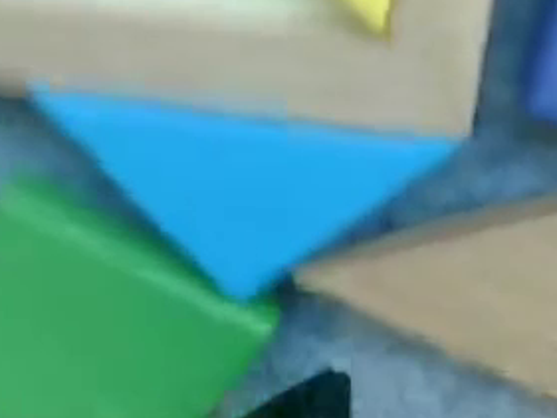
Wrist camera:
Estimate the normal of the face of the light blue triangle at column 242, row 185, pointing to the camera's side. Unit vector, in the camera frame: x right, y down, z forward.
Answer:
x=-0.12, y=0.39, z=-0.91
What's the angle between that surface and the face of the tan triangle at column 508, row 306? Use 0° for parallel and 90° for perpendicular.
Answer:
3°
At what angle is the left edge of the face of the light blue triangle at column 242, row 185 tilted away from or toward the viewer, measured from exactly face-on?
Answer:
away from the viewer by 10°
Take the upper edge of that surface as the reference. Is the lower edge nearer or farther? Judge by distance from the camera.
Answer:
farther
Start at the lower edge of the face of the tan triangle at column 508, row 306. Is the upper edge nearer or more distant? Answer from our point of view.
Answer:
nearer
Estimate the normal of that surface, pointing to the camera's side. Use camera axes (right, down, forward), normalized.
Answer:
x=-0.12, y=0.43, z=-0.89
